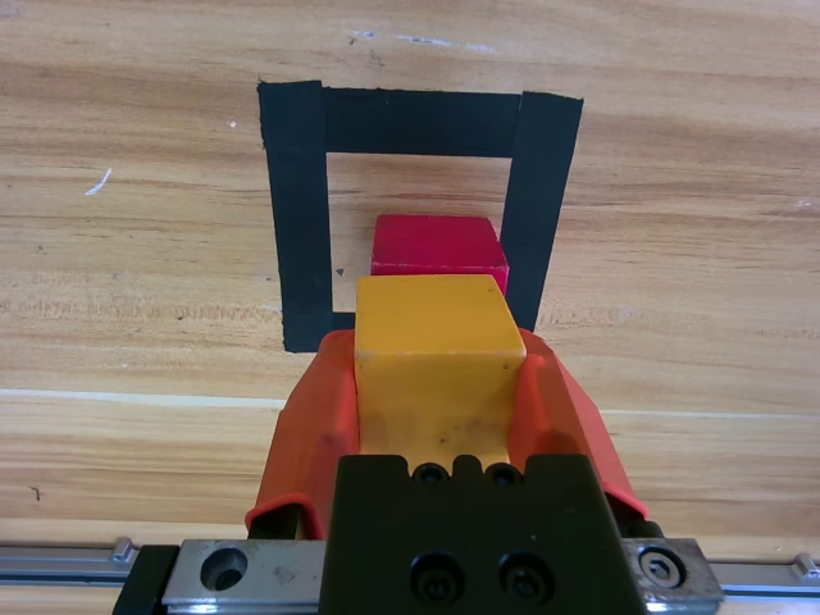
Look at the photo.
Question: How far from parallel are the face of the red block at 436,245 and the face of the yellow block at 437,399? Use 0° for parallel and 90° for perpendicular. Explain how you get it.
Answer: Normal (right, down, forward): (0.03, -0.86, -0.50)
Other normal: (0.03, 0.53, -0.85)
Result: 88 degrees

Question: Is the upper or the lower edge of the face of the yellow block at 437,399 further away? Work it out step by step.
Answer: Normal (right, down, forward): (0.03, 0.53, -0.85)
Result: lower

